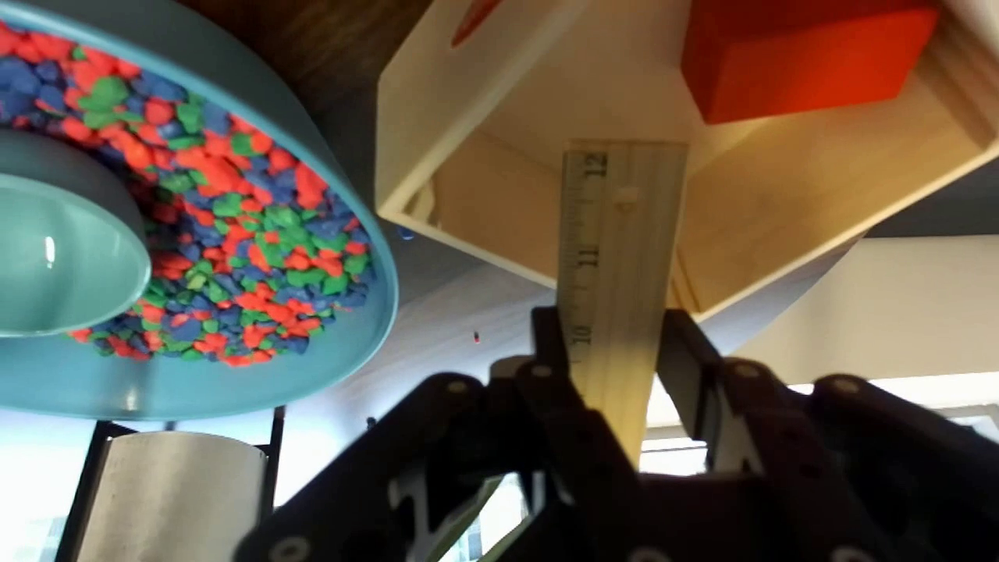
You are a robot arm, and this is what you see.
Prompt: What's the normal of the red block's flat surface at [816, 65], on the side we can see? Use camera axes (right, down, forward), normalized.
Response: [0.08, 0.79, -0.61]

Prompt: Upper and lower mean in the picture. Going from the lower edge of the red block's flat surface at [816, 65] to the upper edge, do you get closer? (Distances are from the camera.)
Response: Yes

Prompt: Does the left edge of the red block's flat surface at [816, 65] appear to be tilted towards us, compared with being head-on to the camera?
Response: Yes

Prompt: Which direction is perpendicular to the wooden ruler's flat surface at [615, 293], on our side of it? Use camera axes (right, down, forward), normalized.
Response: [-0.02, 0.45, -0.89]

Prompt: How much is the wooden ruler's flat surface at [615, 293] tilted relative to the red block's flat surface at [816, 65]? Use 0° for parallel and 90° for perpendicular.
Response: 26°

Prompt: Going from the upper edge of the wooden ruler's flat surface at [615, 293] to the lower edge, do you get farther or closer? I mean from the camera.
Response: Farther

